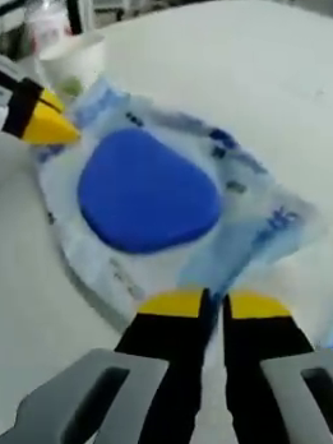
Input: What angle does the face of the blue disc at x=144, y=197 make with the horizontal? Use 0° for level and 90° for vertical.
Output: 12 deg
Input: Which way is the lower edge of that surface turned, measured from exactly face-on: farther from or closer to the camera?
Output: closer
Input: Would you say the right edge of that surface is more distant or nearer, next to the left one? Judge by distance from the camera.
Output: nearer
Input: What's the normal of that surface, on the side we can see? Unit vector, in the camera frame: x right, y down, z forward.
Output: [-0.29, -0.48, -0.83]
